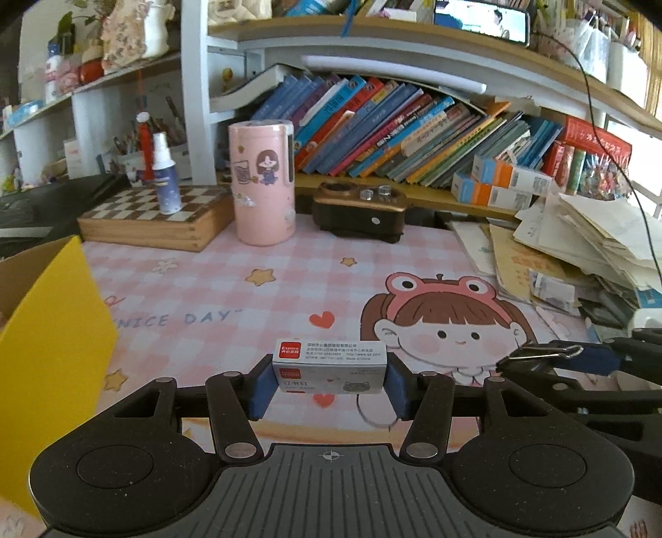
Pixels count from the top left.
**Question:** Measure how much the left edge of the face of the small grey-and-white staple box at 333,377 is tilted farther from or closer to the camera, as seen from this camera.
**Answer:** 4 degrees farther from the camera.

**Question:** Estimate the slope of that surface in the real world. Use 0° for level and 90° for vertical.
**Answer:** 89 degrees.

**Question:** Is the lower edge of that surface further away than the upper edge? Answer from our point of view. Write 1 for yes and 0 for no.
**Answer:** 1

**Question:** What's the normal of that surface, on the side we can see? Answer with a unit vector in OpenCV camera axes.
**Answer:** (-0.05, 0.54, -0.84)

